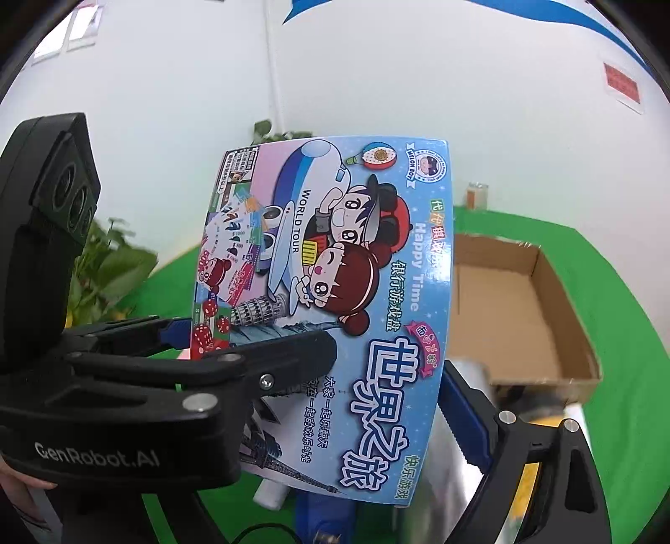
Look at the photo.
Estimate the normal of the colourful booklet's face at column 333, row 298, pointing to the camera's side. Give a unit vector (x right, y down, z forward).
(-0.24, -0.16, -0.96)
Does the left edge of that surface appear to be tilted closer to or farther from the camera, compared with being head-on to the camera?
farther
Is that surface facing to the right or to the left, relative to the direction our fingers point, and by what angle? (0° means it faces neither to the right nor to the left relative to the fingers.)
left by 15 degrees
